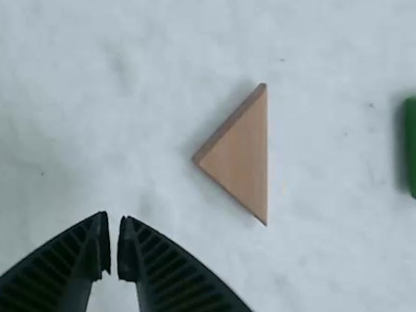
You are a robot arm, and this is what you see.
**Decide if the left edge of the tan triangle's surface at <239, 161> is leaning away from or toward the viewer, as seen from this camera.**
Toward the viewer.

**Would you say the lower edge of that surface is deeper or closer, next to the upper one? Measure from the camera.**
Deeper.

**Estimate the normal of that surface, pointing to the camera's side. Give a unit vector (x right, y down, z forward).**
(0.17, 0.18, -0.97)

